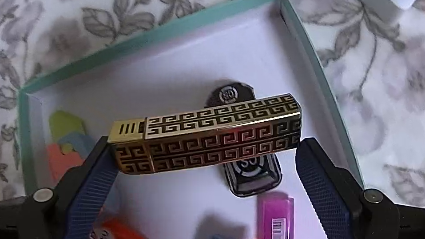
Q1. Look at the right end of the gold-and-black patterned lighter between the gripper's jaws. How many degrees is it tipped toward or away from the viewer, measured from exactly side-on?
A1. 0 degrees

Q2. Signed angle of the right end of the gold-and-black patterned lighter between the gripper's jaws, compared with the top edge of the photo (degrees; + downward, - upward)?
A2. -11

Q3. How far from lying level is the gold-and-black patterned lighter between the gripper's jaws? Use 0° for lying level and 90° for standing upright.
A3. 10 degrees

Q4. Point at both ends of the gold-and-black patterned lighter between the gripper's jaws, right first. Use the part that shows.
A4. (302, 116) and (110, 155)

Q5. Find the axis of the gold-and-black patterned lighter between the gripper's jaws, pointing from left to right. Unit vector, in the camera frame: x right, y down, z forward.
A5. (0.98, -0.20, 0.03)

